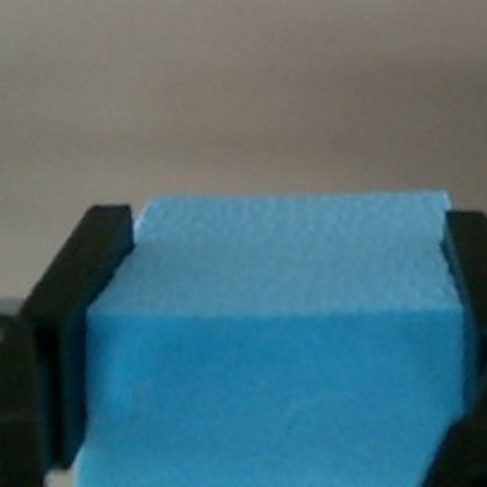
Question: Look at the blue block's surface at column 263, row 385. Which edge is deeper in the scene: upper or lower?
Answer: Lower.

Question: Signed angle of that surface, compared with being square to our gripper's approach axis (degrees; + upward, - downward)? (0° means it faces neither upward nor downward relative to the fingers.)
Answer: 7

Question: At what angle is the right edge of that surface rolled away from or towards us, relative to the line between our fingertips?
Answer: 2 degrees away.

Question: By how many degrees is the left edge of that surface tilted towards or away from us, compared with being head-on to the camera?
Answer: 3 degrees away.

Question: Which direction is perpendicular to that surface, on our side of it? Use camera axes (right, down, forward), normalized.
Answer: [-0.07, 0.32, -0.95]

